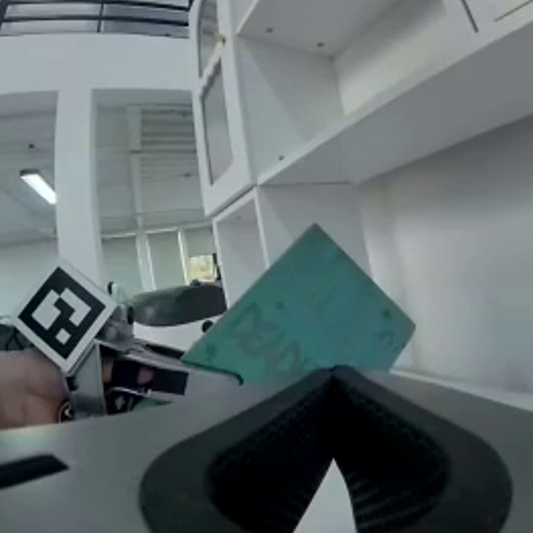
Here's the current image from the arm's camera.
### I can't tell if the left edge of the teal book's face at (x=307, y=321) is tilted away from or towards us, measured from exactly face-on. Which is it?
Towards

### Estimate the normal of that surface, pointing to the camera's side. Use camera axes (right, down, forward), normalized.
x=0.20, y=-0.13, z=-0.97

